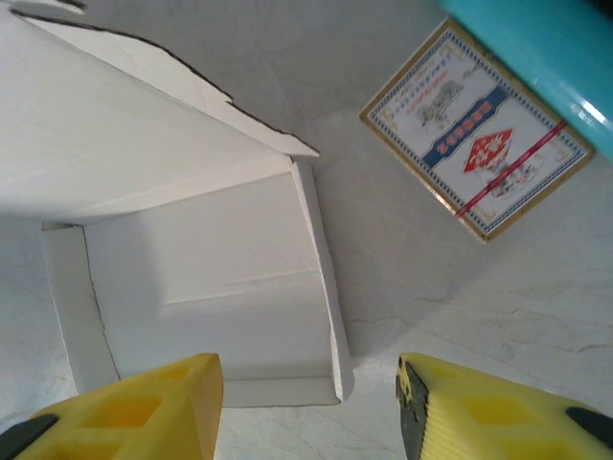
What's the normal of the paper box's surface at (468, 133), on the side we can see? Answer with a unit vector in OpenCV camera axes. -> (-0.33, 0.13, -0.94)
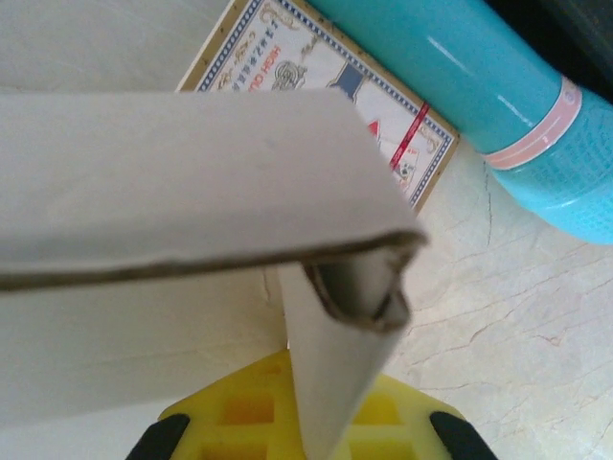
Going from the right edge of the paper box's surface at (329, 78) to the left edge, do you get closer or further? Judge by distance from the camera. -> Closer
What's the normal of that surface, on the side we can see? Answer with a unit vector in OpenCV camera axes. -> (0.30, 0.15, -0.94)
